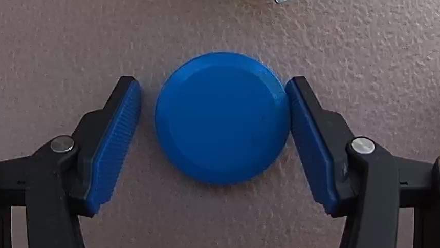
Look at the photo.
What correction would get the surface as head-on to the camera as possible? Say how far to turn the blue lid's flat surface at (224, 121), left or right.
turn it 1° left

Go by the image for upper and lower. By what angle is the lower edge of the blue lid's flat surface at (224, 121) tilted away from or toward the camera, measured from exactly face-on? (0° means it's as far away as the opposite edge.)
3° away

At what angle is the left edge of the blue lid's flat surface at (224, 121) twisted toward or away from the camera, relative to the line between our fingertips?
2° away

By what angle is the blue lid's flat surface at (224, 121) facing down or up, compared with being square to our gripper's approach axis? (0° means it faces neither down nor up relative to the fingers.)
34° up

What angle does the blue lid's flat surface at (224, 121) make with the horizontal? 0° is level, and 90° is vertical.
3°

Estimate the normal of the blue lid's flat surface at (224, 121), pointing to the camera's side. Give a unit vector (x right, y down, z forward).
[0.00, 0.06, -1.00]

